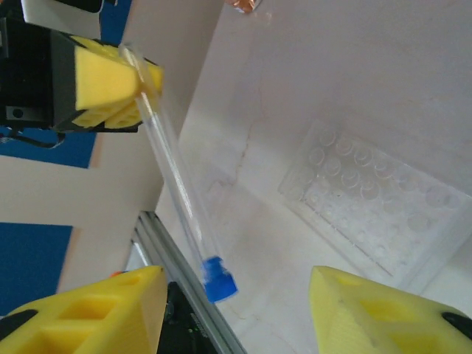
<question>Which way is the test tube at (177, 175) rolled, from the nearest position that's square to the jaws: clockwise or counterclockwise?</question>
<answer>counterclockwise</answer>
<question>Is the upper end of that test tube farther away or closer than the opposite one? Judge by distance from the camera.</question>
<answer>farther away</answer>
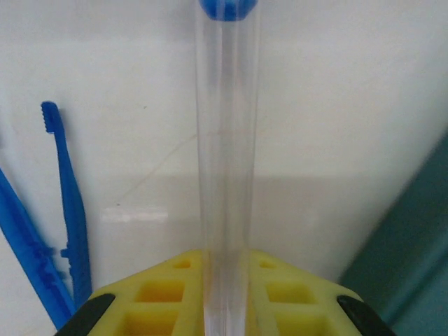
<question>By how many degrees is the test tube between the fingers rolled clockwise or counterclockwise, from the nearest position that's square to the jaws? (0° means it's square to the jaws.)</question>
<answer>counterclockwise by 1°</answer>
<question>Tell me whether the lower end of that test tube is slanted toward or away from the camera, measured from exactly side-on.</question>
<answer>away</answer>
